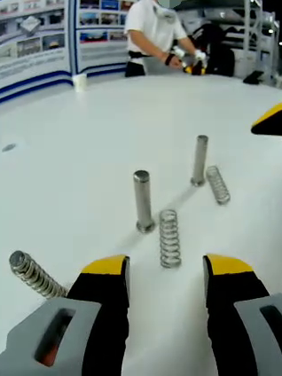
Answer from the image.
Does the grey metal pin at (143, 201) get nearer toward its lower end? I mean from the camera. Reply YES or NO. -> NO
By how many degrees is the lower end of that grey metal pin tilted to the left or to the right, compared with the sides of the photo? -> to the right by 5°
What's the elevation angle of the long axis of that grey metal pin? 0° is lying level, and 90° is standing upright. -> 89°
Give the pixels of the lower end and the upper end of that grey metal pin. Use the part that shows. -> (145, 232) and (140, 170)
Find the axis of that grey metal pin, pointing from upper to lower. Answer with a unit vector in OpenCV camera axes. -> x=0.06, y=0.76, z=0.64
